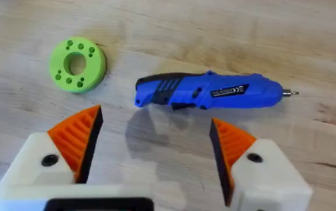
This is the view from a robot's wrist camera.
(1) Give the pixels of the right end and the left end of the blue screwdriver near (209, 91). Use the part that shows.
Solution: (298, 94) and (135, 88)
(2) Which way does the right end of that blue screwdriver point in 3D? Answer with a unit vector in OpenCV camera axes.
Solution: x=1.00, y=0.05, z=-0.06
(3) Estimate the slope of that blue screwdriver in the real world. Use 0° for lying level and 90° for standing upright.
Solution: 1°
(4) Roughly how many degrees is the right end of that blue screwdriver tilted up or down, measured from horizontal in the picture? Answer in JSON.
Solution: {"direction": "down", "degrees": 2}
